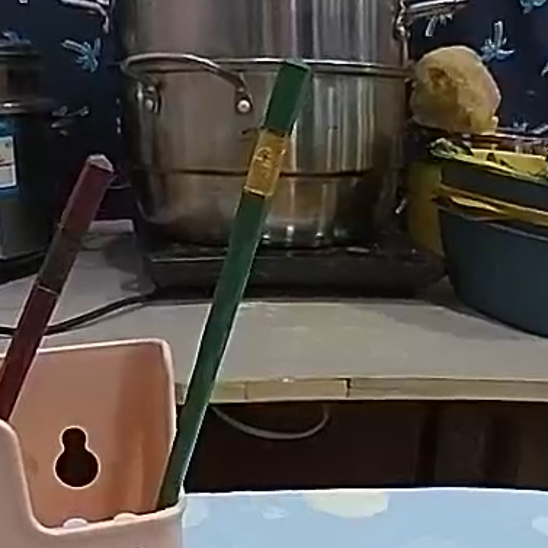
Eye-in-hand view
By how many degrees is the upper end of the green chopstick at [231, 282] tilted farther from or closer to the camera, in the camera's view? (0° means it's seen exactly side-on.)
18° closer
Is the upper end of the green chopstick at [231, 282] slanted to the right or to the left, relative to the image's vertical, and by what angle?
16° right
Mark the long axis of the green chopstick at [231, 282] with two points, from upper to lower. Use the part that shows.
[296, 61] and [165, 507]
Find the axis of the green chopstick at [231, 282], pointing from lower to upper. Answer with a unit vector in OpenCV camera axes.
(0.29, -0.92, -0.26)
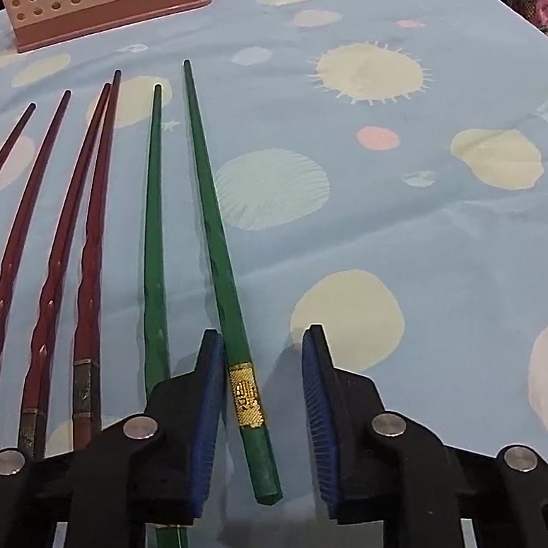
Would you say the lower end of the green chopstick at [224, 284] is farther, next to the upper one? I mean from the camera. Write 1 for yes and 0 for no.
0
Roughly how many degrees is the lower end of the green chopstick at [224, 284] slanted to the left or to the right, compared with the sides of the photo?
11° right
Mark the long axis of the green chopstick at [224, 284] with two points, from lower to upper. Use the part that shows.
[270, 504] and [186, 60]
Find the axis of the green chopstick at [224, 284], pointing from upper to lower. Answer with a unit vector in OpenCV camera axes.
(0.22, 0.77, -0.59)
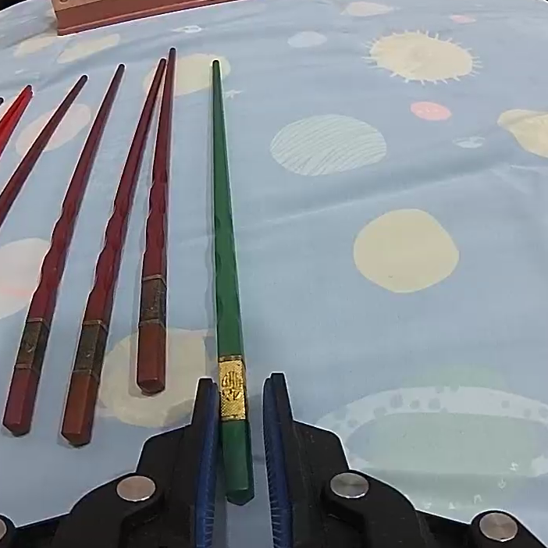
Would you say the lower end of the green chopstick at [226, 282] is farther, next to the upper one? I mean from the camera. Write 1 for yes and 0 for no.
0
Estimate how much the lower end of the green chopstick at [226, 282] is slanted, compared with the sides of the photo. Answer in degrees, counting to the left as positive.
-3
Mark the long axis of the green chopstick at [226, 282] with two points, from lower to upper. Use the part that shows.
[239, 504] and [215, 60]
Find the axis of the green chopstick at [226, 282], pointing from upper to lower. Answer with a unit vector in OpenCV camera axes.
(0.11, 0.74, -0.67)
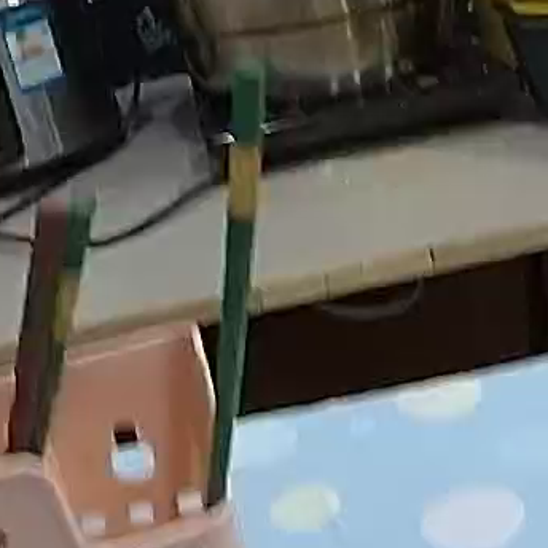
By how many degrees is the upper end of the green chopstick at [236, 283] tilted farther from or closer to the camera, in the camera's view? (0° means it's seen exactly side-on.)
32° closer
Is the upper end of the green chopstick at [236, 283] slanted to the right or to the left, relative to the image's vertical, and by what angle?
4° right
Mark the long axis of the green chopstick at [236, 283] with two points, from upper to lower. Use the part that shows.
[249, 61] and [216, 506]
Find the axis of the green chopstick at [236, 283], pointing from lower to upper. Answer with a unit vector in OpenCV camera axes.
(0.09, -0.87, -0.49)
